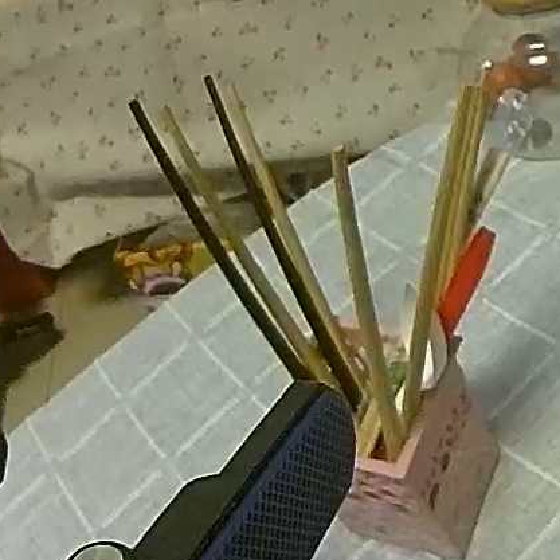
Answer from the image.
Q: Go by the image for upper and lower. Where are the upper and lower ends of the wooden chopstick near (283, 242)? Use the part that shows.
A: (217, 71) and (362, 408)
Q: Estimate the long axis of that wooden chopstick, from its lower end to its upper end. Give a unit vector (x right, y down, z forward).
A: (-0.41, -0.90, -0.13)
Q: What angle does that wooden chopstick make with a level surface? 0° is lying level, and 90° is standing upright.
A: 57°
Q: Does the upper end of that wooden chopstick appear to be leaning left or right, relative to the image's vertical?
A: Left
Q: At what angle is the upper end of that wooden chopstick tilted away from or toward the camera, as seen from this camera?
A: Toward by 6°
